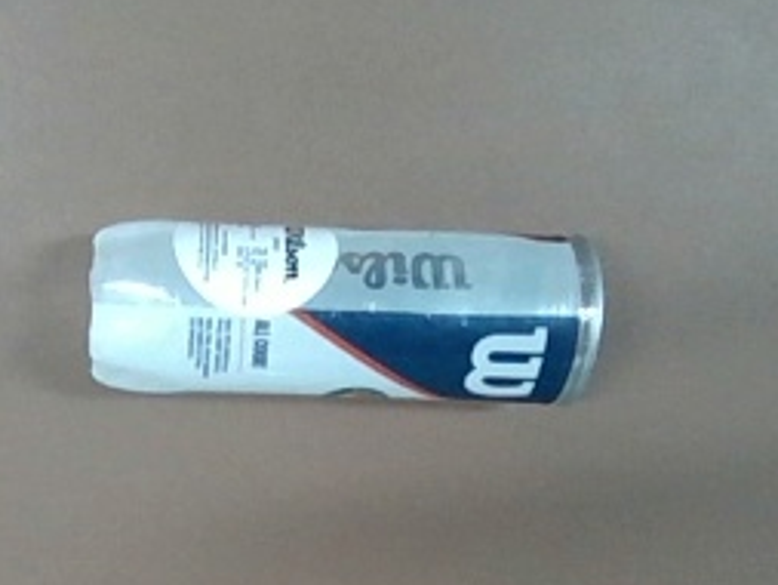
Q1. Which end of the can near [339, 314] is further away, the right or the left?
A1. Right

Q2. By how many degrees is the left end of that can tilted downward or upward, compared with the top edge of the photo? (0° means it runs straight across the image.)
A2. Up by 1°

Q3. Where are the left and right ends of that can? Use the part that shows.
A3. [90, 311] and [603, 318]

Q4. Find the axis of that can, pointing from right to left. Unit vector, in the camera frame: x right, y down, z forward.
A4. (-0.98, -0.03, -0.19)

